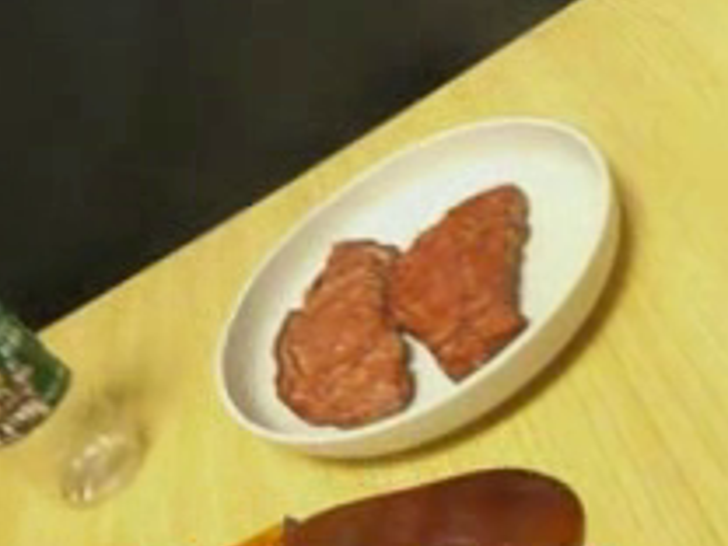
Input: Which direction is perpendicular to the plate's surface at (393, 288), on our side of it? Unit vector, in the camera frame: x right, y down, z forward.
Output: (-0.54, -0.65, -0.53)
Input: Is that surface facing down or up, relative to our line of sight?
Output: up
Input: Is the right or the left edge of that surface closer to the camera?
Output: right
